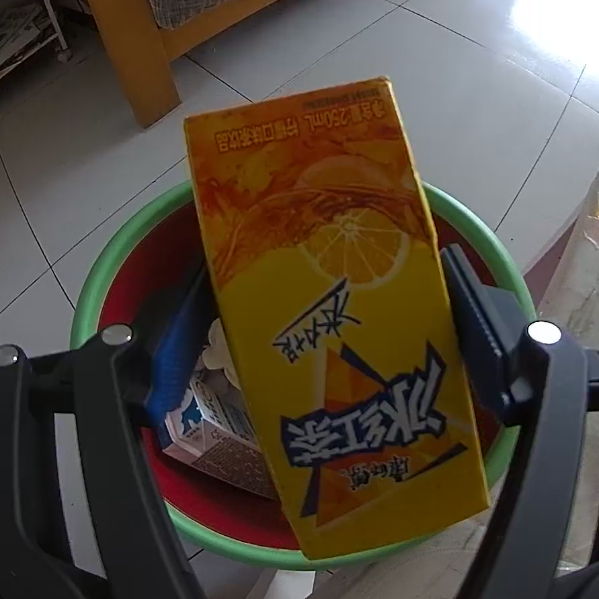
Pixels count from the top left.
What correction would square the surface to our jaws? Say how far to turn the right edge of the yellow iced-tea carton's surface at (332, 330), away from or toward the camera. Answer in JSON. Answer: {"turn": "toward", "degrees": 1}
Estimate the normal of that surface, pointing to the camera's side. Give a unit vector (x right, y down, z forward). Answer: x=-0.06, y=0.05, z=-1.00
